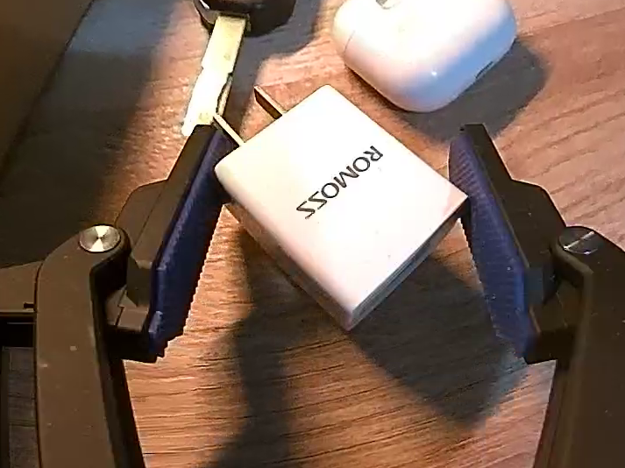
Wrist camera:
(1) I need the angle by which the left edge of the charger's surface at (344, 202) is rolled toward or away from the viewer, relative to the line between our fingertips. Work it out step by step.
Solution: Normal (right, down, forward): x=-0.02, y=-0.32, z=-0.95
Line between the fingertips: x=1.00, y=0.01, z=-0.04
Result: 1° toward
